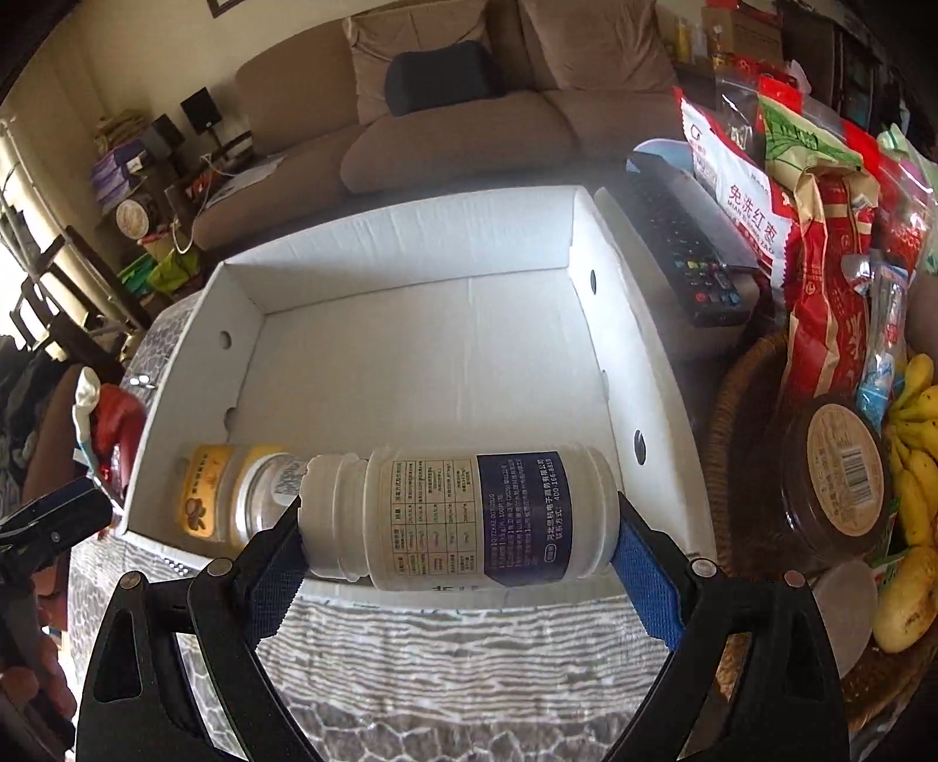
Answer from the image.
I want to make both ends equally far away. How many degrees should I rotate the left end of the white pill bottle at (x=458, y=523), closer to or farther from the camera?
0 deg
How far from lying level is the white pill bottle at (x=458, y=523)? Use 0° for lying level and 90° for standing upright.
11 deg
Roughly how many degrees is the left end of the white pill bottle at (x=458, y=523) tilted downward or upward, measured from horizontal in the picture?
downward by 1 deg
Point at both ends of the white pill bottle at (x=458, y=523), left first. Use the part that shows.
(x=298, y=517) and (x=618, y=511)
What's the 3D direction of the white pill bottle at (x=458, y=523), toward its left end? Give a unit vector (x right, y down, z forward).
[-1.00, 0.02, -0.03]
